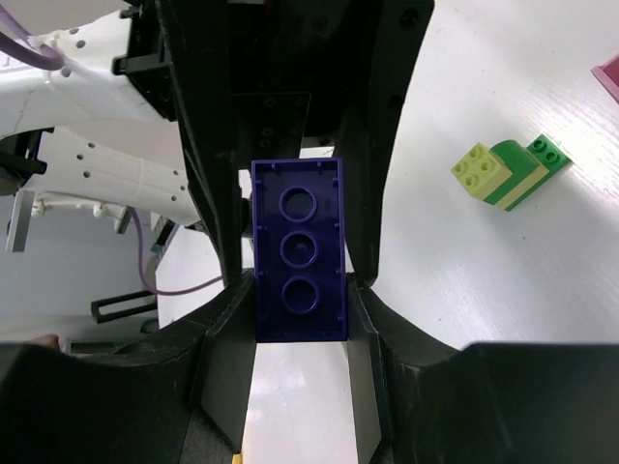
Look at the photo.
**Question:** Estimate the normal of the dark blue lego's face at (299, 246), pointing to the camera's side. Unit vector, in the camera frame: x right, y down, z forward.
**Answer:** [-0.05, -0.08, -1.00]

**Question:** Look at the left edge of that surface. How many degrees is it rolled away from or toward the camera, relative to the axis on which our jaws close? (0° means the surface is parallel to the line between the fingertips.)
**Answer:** Away by 1°

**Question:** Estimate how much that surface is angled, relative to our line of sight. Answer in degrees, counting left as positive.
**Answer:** 4

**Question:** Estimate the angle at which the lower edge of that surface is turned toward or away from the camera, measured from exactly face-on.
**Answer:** Toward by 2°

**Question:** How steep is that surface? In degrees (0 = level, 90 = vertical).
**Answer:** 50°

